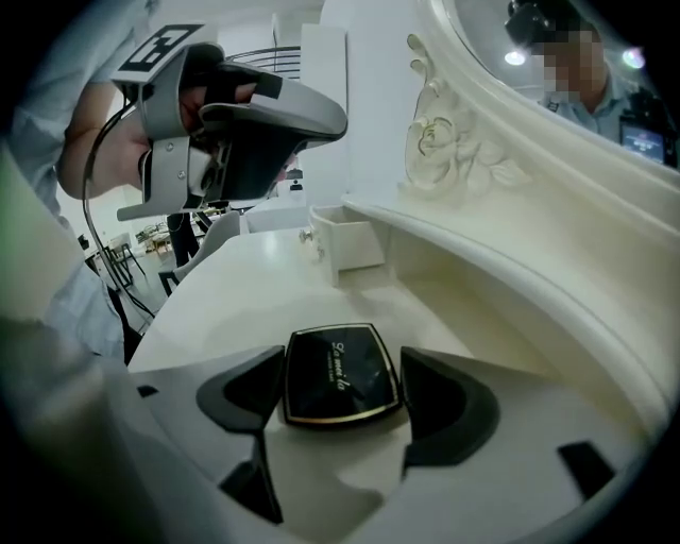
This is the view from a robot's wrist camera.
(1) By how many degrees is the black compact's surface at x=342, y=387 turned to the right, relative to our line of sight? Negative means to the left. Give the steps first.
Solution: Normal (right, down, forward): (0.00, -0.88, -0.48)
Result: 1
